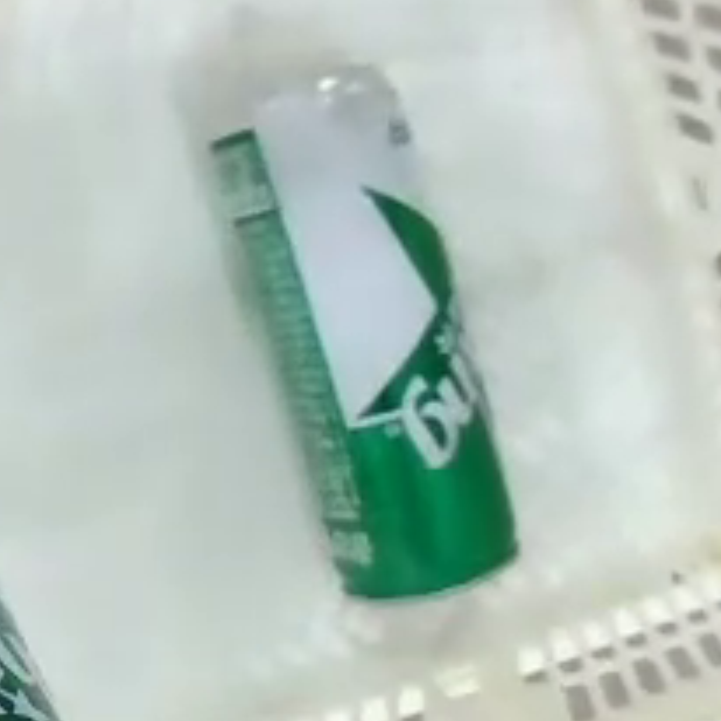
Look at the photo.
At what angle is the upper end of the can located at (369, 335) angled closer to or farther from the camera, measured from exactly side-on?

8° closer.

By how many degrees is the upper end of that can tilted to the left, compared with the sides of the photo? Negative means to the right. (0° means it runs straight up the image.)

15

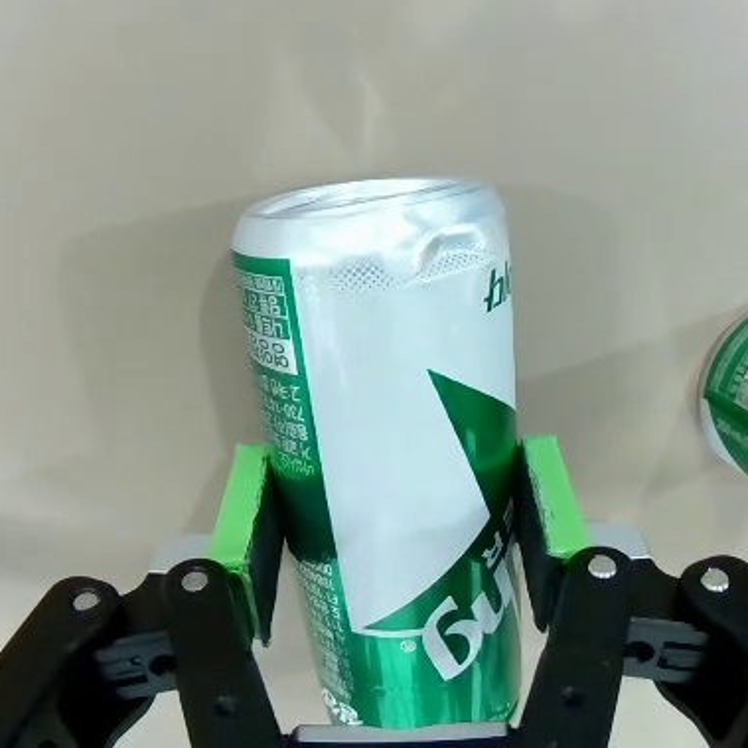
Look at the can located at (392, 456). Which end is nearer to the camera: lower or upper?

Upper.

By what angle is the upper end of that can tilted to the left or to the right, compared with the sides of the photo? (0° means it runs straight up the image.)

6° left.

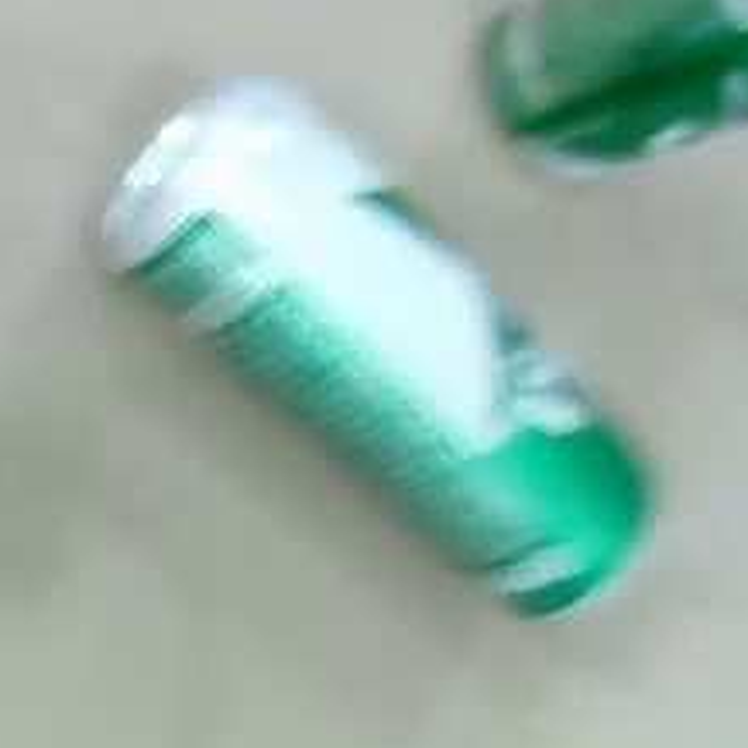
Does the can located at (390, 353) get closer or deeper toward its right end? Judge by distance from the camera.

Deeper.

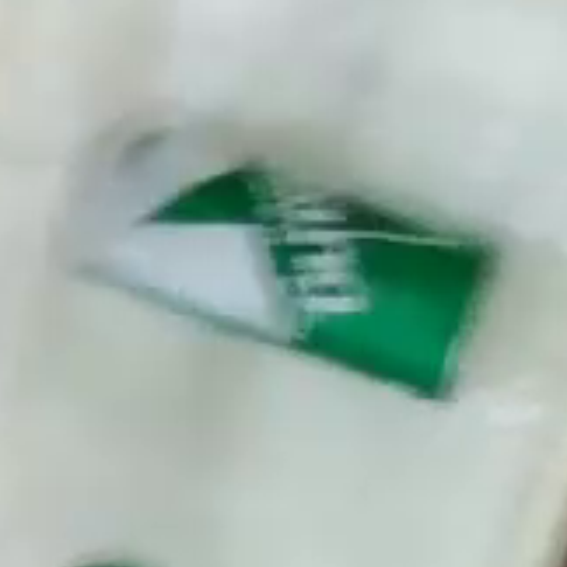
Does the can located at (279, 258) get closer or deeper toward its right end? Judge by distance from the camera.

Closer.

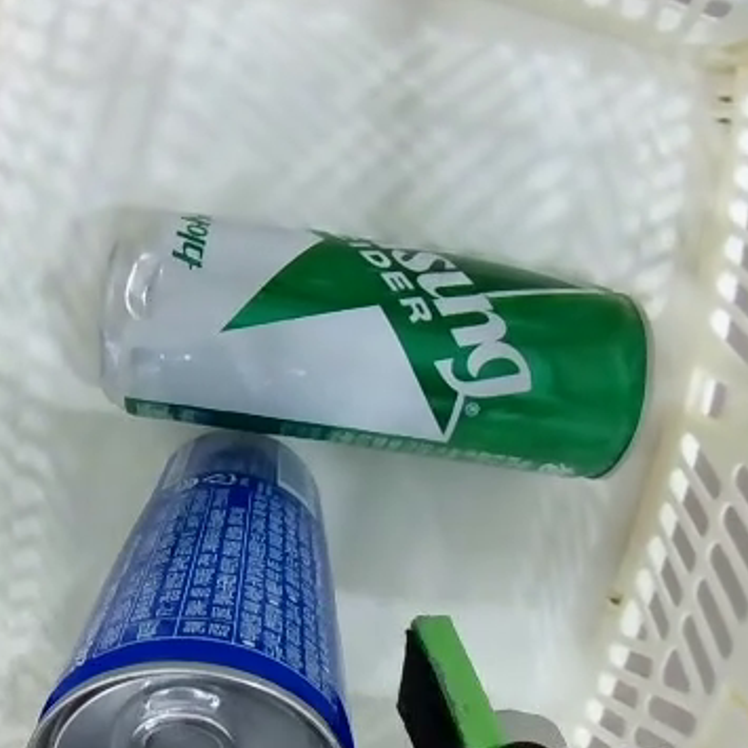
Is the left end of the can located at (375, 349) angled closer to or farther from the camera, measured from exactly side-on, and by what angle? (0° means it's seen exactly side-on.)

10° closer.

